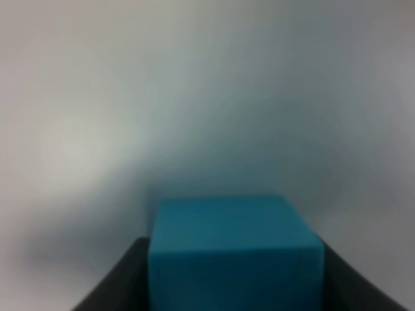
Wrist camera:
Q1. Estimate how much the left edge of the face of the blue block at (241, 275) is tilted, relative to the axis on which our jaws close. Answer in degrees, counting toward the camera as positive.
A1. 4

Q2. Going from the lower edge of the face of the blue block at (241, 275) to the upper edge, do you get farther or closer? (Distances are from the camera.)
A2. closer

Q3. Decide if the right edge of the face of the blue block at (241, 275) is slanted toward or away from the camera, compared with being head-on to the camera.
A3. away

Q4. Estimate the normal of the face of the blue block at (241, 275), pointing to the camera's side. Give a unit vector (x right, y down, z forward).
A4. [0.08, 0.18, -0.98]

